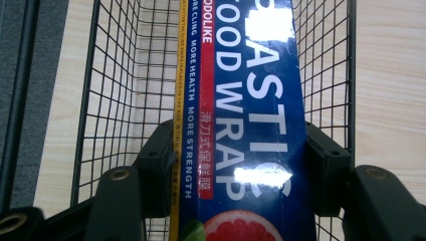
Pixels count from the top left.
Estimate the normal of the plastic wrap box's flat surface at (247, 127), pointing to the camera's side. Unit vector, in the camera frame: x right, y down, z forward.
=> (0.10, -0.26, -0.96)
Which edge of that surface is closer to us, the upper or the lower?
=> The lower edge
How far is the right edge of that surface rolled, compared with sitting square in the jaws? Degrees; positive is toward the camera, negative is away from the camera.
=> -6
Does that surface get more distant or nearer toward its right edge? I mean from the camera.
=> More distant
